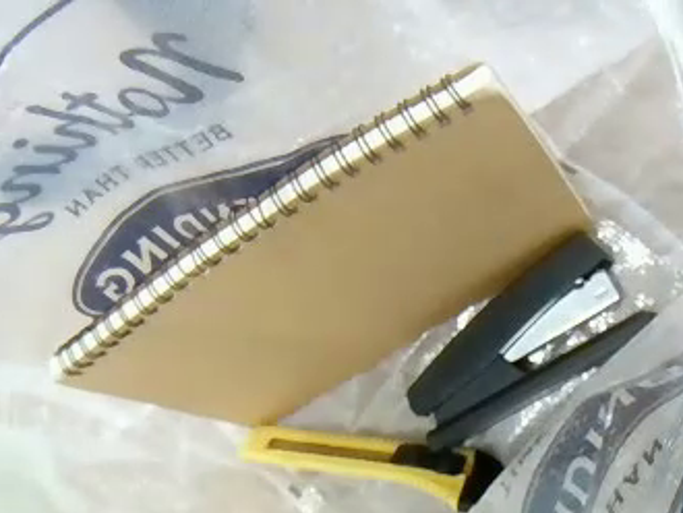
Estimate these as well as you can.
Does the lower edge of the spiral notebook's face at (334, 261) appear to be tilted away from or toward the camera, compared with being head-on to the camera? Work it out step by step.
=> Normal (right, down, forward): (0.27, 0.81, -0.52)
Result: away
